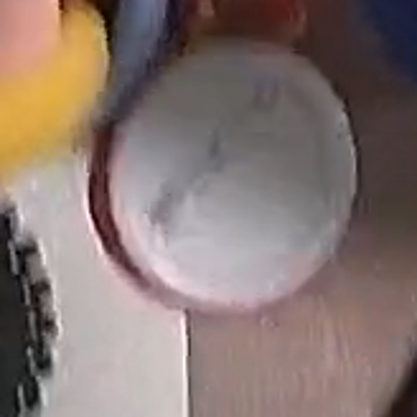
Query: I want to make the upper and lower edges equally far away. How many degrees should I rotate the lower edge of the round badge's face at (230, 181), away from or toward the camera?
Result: Turn it 5° away from the camera.
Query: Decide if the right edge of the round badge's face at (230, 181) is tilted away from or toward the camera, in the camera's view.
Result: Away from the camera.
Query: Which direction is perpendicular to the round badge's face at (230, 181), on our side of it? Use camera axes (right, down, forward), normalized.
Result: x=0.48, y=-0.06, z=-0.87
